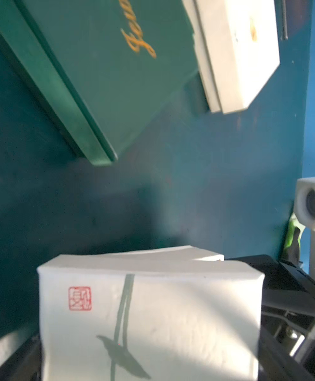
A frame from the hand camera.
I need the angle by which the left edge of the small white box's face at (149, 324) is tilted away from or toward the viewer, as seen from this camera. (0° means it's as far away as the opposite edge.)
Toward by 1 degree.

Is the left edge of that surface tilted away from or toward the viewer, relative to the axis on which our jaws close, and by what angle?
0 degrees.

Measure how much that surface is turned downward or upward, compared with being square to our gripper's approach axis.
Up by 23 degrees.

